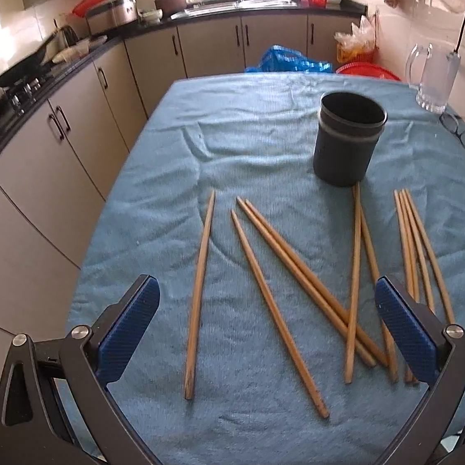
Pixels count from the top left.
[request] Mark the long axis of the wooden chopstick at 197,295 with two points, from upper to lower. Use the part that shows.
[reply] 213,189 and 188,399
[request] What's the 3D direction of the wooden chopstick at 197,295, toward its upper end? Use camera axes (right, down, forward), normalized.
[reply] [0.08, -0.83, 0.55]
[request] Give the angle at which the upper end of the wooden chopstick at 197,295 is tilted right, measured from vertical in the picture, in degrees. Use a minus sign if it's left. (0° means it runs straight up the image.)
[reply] 7
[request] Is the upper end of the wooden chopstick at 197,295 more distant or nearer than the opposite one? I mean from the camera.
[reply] More distant.
